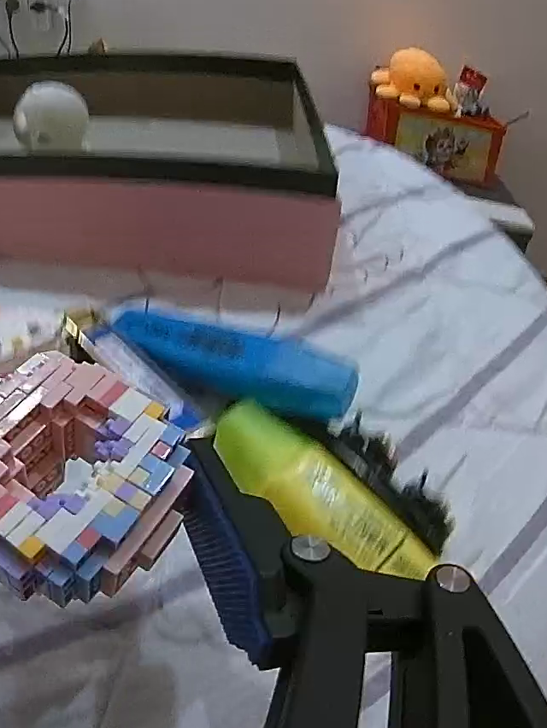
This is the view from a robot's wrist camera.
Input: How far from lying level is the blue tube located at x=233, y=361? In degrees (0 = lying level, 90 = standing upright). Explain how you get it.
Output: Ends: left x=111, y=322; right x=353, y=400
Axis, right to left (right, down, forward): (-0.90, -0.28, 0.34)
Up: (0.16, -0.72, -0.68)
Result: 10°
